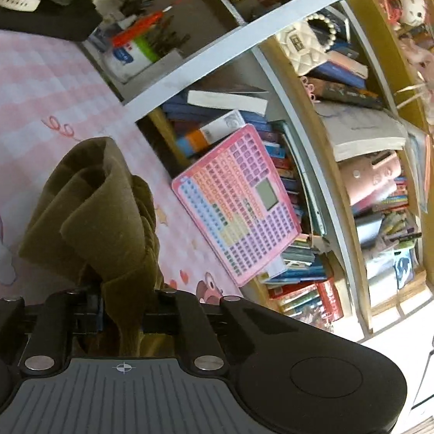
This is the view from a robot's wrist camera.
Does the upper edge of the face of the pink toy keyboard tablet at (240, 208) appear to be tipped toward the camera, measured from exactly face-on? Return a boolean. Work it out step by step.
Normal (right, down, forward): (0.43, 0.28, -0.85)
Result: true

